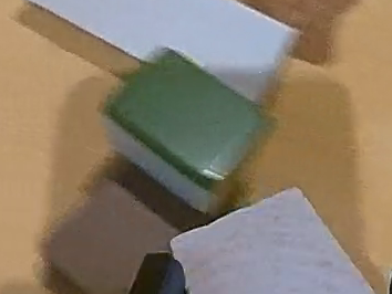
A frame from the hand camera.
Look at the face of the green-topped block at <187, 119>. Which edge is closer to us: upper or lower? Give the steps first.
Normal (right, down, forward): [0.08, -0.46, -0.89]
Result: Lower
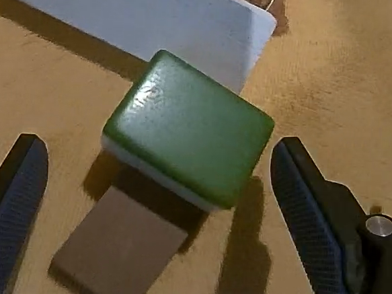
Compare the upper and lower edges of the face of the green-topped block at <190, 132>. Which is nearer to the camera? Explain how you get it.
Normal (right, down, forward): [0.29, -0.16, -0.94]
Result: Lower
